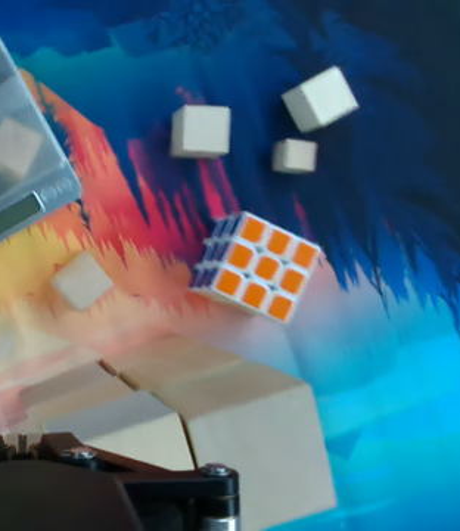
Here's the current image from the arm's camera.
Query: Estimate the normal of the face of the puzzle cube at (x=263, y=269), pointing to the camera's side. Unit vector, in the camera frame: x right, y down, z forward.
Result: (0.36, 0.03, -0.93)
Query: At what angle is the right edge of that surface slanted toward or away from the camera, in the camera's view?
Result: 24° away from the camera
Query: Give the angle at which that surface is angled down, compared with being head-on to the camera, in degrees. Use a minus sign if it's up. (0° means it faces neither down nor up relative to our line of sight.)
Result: 2
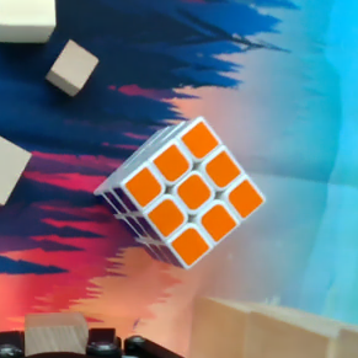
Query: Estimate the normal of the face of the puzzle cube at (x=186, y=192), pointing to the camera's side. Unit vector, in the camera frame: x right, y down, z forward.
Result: (0.37, -0.06, -0.93)
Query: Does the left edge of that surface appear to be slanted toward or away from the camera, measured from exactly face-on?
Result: toward the camera
